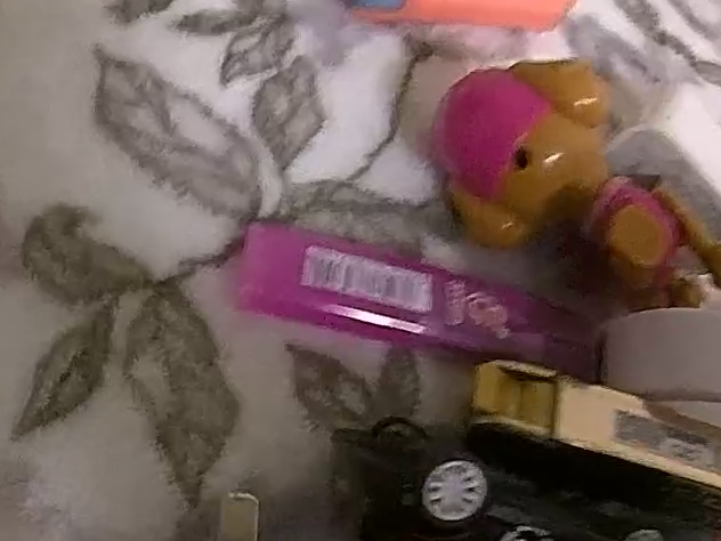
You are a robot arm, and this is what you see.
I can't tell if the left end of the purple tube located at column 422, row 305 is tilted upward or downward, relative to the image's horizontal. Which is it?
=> Up.
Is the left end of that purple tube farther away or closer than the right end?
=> Closer.
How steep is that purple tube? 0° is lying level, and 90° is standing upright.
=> 0 degrees.
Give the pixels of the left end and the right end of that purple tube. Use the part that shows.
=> column 239, row 268 and column 602, row 354
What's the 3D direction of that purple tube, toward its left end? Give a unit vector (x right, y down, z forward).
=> x=-0.95, y=-0.19, z=-0.25
